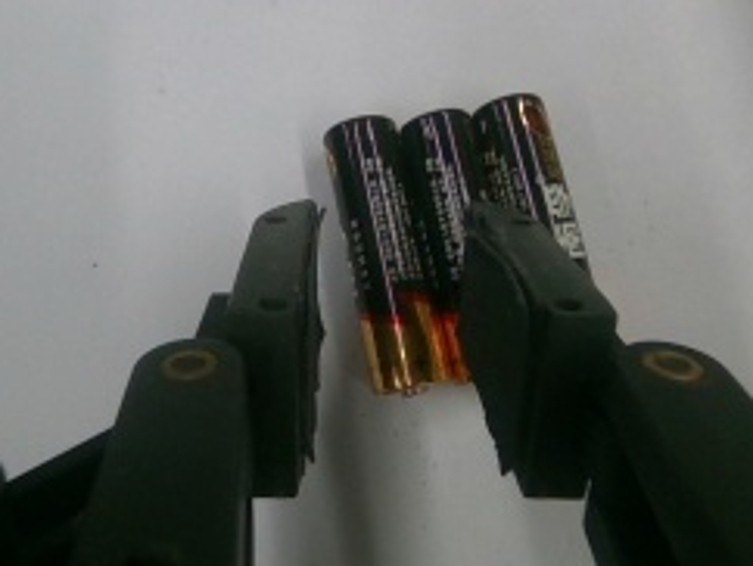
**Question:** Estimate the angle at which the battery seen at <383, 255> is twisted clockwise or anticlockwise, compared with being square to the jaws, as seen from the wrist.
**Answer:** Anticlockwise by 12 deg.

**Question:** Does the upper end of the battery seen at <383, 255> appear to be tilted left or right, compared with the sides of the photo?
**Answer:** Left.

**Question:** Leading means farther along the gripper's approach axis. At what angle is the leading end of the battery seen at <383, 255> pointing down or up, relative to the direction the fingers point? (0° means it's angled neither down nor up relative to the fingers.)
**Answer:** Up by 61 deg.

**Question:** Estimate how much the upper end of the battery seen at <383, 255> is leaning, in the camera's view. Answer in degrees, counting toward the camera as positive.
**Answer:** -9

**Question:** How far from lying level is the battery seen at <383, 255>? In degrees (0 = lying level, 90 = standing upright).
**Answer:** 2 deg.

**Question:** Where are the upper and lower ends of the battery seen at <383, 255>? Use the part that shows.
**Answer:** <355, 118> and <411, 394>

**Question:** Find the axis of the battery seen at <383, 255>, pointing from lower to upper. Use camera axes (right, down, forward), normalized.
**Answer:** [-0.19, -0.97, 0.12]

